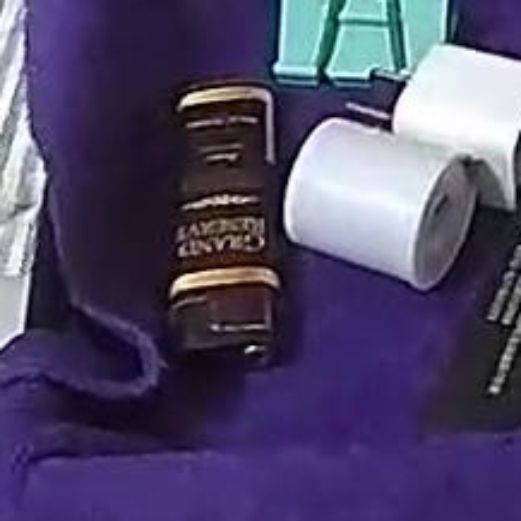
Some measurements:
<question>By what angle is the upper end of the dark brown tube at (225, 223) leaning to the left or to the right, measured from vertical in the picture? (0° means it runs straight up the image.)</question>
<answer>Right by 2 degrees</answer>
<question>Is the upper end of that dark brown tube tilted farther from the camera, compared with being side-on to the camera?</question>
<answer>Yes</answer>
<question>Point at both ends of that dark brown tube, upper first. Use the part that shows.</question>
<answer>(230, 81) and (222, 364)</answer>
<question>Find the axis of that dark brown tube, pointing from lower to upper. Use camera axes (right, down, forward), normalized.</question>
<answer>x=0.00, y=-0.77, z=0.64</answer>
